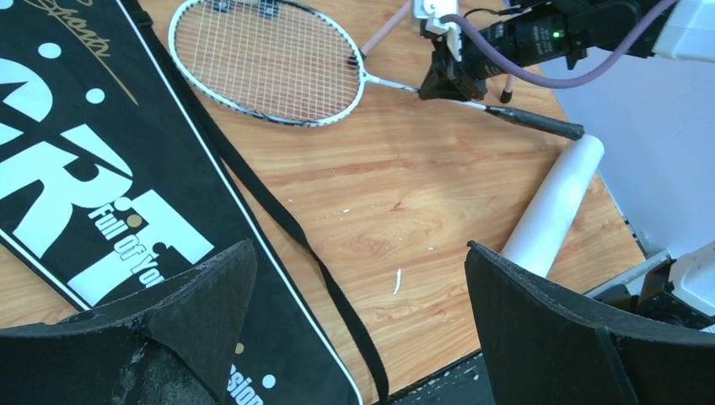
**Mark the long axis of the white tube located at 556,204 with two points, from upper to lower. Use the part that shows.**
593,136 and 521,266

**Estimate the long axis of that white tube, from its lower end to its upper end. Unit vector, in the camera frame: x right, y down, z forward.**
(0.62, -0.56, 0.55)

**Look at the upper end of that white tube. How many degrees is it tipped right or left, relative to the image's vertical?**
Right by 29 degrees.

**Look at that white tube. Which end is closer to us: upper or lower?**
Lower.

